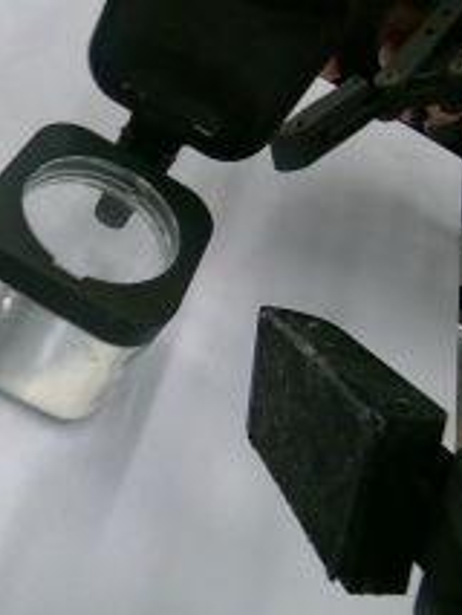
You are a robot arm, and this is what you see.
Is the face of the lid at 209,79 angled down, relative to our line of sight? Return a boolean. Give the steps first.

Normal (right, down, forward): x=-0.25, y=0.60, z=-0.76
Result: true

